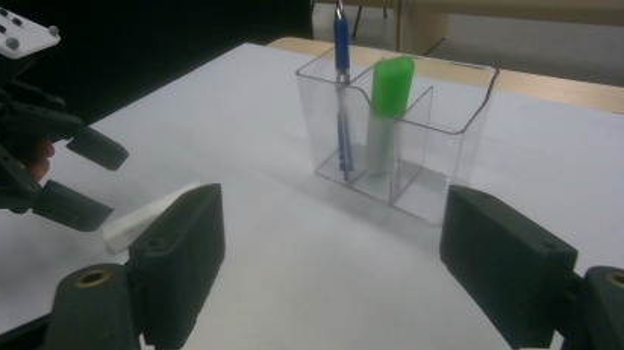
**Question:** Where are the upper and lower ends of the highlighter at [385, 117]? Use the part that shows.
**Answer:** [398, 55] and [373, 175]

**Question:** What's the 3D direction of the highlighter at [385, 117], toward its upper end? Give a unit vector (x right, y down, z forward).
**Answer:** [0.02, -0.71, -0.70]

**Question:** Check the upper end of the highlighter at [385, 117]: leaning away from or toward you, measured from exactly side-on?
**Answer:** Toward.

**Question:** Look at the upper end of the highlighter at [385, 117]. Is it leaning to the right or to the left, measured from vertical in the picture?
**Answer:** Right.

